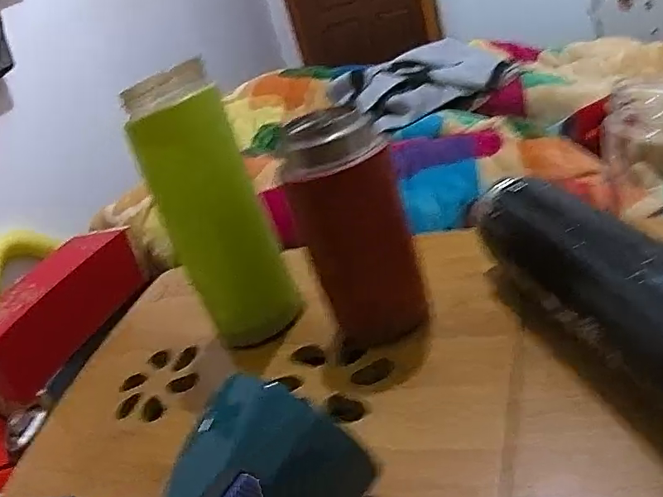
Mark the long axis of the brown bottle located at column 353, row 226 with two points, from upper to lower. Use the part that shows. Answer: column 317, row 111 and column 392, row 340
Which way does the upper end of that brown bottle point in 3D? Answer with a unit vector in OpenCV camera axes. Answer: (-0.32, -0.85, -0.43)
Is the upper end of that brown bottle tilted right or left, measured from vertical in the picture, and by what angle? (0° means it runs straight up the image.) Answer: 18° left
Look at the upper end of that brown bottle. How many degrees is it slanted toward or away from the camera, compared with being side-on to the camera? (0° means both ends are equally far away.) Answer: 25° toward
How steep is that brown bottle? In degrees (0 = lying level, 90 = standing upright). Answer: 89°
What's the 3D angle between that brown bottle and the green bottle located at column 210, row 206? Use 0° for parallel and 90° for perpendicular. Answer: 3°
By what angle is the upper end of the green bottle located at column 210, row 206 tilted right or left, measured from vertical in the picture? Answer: 20° left
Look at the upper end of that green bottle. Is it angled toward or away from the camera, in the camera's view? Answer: toward
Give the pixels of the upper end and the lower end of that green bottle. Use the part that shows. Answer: column 166, row 70 and column 265, row 341
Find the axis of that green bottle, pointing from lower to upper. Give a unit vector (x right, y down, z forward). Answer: (-0.27, -0.87, -0.41)
